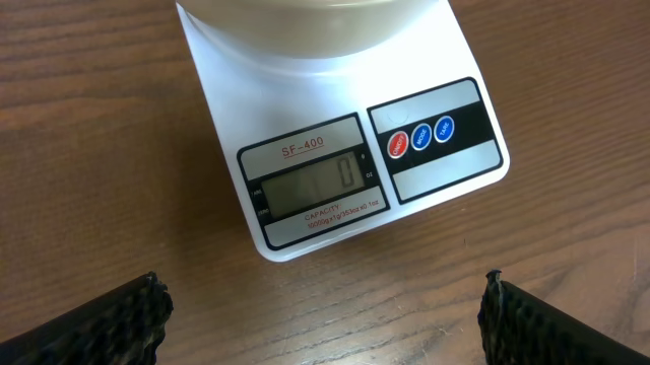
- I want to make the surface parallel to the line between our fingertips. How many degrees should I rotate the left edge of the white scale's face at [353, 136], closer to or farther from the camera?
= Turn it farther from the camera by 7 degrees
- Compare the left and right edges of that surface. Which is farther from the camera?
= The right edge
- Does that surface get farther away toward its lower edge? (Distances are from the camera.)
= No
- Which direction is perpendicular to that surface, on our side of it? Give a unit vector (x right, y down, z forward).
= x=0.12, y=-0.07, z=-0.99
